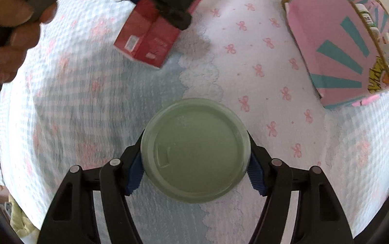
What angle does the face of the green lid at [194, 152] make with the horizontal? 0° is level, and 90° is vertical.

4 degrees

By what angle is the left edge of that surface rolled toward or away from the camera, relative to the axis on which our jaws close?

away from the camera by 1 degree

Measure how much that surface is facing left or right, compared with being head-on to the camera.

left by 1 degree

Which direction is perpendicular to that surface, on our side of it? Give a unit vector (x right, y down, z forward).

(-0.01, -0.11, -0.99)

